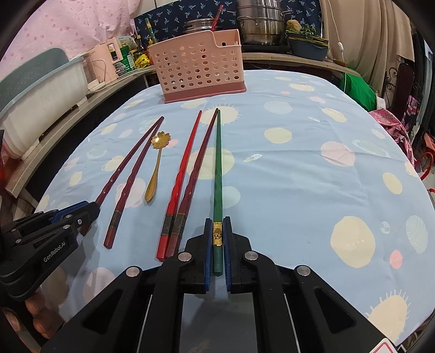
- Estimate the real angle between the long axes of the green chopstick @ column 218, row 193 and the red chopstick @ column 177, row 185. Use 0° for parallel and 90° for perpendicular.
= 4°
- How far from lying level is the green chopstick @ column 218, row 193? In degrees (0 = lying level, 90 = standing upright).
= 3°
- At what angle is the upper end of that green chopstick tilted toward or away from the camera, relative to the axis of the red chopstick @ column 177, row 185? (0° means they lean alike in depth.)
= away by 3°
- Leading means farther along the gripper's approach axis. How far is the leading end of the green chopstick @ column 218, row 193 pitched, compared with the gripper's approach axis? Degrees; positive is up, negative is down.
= 31
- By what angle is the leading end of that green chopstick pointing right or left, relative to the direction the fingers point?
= 0°
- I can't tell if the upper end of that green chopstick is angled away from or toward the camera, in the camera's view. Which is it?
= away
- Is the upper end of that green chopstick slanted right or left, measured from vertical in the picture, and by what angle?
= 0°
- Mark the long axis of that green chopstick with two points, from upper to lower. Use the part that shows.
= column 218, row 110 and column 217, row 276
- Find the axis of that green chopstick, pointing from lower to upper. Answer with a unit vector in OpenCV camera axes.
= x=0.01, y=-0.69, z=0.72
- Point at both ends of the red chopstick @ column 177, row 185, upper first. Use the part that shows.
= column 201, row 110 and column 160, row 260
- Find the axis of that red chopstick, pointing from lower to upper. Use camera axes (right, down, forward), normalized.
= x=0.06, y=-0.72, z=0.69
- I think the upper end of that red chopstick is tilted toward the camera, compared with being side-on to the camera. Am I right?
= no
